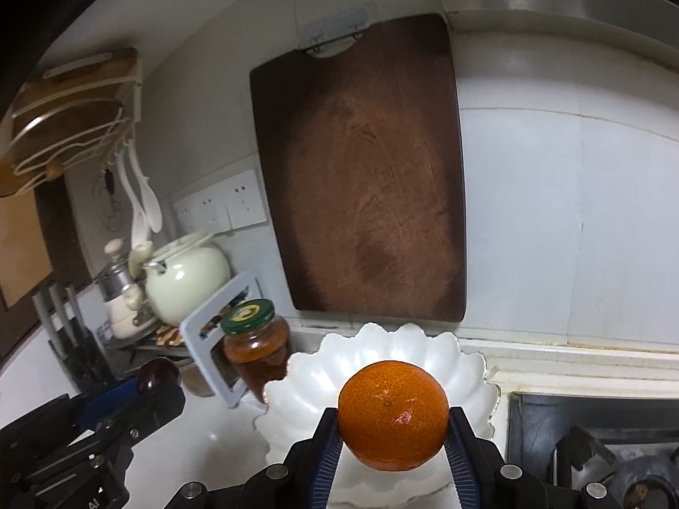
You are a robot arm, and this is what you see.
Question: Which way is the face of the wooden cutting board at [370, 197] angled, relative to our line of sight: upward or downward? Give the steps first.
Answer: Normal (right, down, forward): [-0.46, 0.34, -0.82]
Result: Downward.

